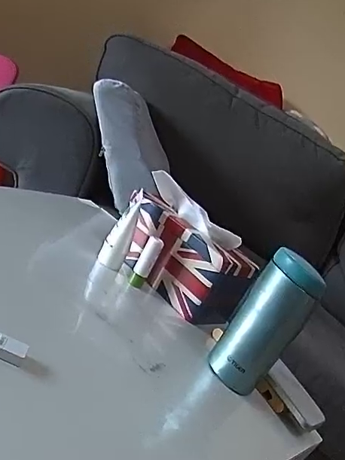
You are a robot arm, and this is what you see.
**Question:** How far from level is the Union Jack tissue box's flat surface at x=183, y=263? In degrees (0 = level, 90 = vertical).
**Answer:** 89°

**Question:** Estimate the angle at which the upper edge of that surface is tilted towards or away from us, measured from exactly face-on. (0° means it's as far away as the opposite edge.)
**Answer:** Away by 2°

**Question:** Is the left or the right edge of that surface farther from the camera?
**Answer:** Left

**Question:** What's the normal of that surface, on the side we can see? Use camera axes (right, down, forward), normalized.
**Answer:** (-0.53, -0.07, -0.84)

